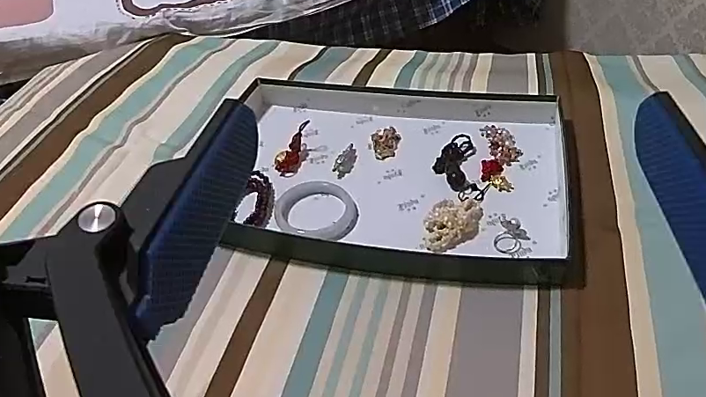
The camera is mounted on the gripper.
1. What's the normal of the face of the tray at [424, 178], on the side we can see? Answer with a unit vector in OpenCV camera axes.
[-0.13, -0.69, -0.71]
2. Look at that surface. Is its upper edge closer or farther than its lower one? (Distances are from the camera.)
farther
